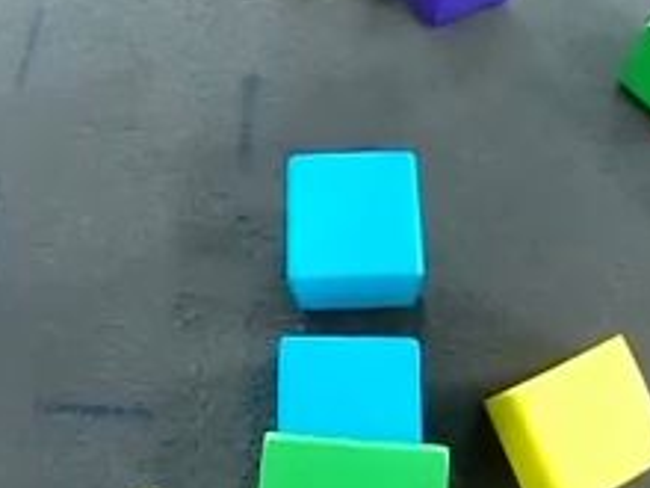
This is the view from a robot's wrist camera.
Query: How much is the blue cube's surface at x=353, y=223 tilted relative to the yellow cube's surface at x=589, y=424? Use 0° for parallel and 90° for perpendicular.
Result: 1°
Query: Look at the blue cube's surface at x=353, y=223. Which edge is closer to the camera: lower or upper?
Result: lower
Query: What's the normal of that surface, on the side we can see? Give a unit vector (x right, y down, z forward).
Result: (-0.05, -0.33, -0.94)
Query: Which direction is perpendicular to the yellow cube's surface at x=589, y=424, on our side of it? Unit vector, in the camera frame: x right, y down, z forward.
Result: (-0.06, -0.35, -0.94)
